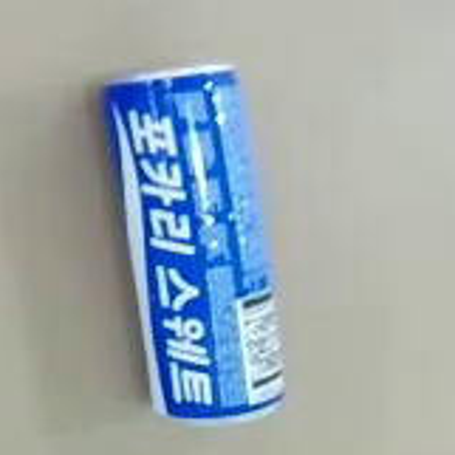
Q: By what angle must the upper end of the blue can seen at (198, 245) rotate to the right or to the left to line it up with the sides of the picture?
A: Turn it to the right by 8 deg
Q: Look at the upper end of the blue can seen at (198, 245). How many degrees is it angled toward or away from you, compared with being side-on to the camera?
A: Toward me by 9 deg
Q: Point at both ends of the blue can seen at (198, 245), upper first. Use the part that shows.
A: (170, 69) and (217, 422)
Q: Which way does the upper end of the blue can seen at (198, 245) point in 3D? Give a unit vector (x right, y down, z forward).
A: [-0.10, -0.98, -0.14]
